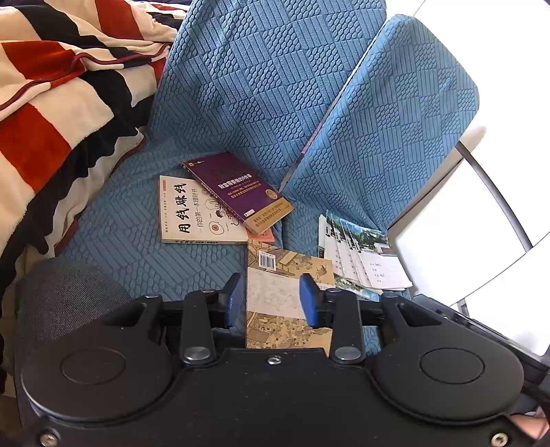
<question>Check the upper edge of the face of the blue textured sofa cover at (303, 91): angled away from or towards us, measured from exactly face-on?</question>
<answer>Towards us.</answer>
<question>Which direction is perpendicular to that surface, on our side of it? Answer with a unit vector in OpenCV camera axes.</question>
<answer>x=0.01, y=0.67, z=-0.74</answer>
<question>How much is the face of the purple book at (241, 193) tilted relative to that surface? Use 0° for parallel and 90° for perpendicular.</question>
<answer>90°.</answer>
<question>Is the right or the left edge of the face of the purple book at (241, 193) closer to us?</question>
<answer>The left edge.</answer>
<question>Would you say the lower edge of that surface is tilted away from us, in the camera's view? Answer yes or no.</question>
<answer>No.</answer>
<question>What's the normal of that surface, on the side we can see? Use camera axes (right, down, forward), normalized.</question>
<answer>x=0.47, y=-0.65, z=-0.59</answer>
